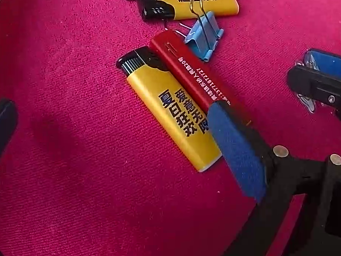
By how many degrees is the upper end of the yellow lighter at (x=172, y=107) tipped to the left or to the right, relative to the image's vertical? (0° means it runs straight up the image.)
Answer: left by 36 deg
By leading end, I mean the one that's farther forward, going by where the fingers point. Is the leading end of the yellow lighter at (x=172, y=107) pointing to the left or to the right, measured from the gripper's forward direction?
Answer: left
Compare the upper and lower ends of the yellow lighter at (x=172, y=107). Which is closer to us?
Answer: lower
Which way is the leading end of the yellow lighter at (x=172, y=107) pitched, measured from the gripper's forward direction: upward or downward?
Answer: up
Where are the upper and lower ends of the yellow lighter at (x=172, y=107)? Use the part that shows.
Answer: (x=131, y=50) and (x=213, y=164)
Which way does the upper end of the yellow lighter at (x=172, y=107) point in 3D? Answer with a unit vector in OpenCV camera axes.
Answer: (-0.57, -0.82, 0.10)
